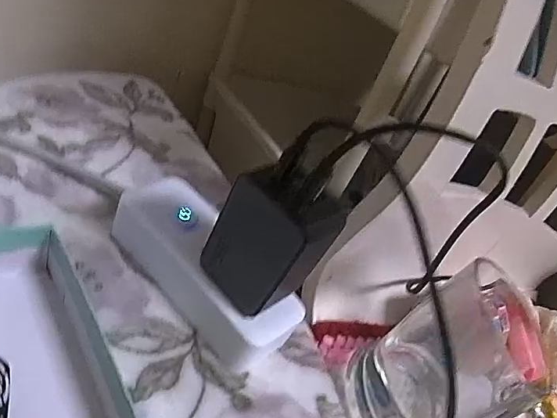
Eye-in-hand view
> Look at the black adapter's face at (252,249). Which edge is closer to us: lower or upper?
upper
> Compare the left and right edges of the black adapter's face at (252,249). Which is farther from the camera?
left
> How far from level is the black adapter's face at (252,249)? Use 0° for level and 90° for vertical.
86°
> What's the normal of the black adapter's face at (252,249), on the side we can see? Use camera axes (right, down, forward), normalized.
[-0.57, 0.30, -0.77]
